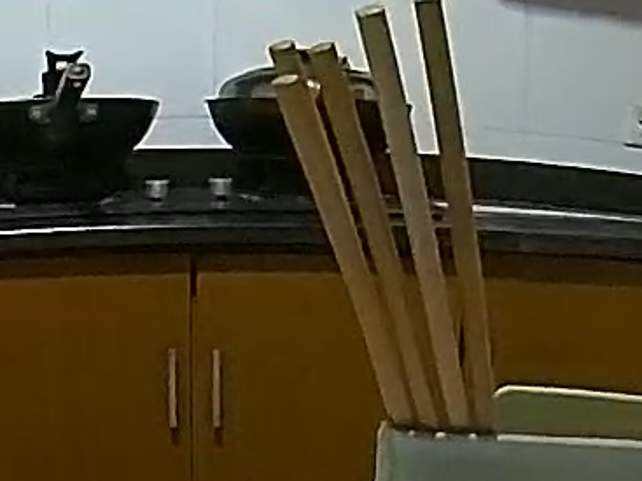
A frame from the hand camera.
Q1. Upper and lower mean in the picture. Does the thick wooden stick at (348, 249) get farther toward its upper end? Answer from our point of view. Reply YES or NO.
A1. NO

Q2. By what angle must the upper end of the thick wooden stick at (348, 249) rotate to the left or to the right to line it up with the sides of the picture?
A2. Turn it right by 18°.

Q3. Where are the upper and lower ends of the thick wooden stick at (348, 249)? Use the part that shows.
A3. (286, 73) and (405, 427)

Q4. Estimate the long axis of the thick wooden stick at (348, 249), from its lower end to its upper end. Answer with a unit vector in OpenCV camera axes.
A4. x=-0.29, y=-0.85, z=-0.44

